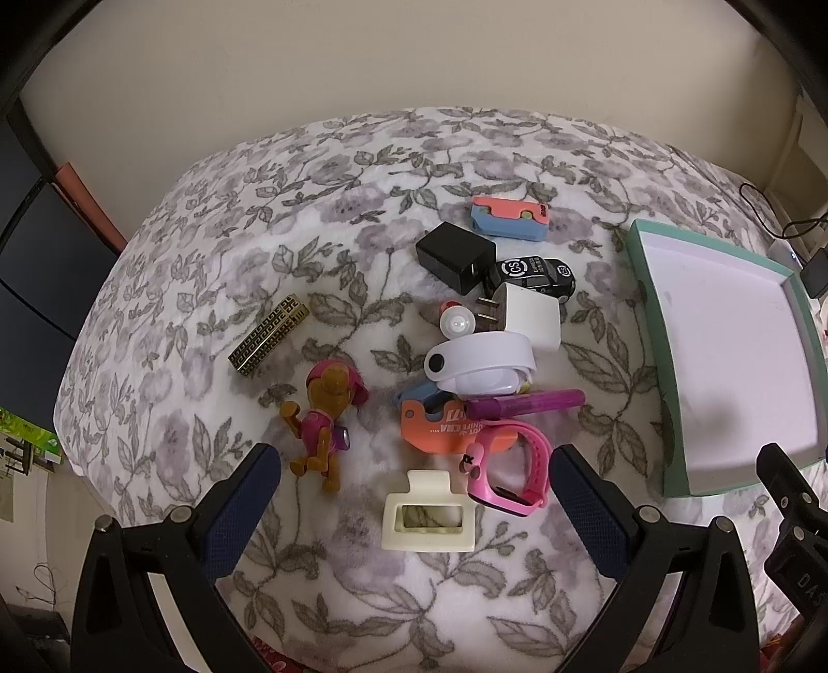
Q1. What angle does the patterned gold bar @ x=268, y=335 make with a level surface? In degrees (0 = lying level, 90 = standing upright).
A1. 0 degrees.

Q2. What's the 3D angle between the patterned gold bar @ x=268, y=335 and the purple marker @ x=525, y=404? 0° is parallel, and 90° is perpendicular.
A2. 41 degrees.

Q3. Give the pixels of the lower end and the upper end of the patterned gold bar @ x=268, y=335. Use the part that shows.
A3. x=235, y=369 and x=301, y=301

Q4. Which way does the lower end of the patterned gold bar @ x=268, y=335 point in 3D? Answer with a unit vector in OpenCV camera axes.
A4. (-0.68, 0.69, -0.24)

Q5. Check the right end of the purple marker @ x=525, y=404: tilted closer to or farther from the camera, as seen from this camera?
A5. Farther.

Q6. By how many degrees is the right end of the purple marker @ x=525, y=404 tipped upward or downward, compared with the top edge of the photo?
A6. 8 degrees up.

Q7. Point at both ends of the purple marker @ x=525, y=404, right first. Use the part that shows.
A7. x=584, y=395 and x=465, y=412

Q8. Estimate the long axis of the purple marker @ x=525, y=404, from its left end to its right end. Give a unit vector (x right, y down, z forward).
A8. (0.97, -0.04, 0.23)

